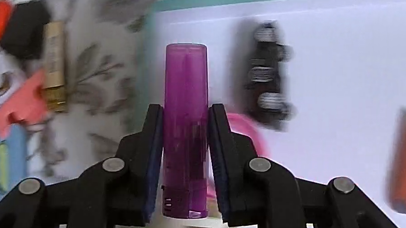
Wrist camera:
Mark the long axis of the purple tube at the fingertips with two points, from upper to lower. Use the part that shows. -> 186,43 and 185,218
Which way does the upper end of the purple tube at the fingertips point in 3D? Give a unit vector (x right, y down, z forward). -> [-0.01, -0.99, 0.11]
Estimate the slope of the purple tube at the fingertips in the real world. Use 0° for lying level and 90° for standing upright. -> 6°
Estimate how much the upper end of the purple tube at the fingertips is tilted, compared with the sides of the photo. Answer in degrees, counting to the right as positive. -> 0
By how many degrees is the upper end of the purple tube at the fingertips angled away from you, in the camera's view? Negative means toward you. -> 3
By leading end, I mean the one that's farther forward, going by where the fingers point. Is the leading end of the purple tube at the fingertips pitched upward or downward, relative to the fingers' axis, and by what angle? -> 53° up
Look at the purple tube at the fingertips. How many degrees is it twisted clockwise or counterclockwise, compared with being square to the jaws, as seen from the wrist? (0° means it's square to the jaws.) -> 0°
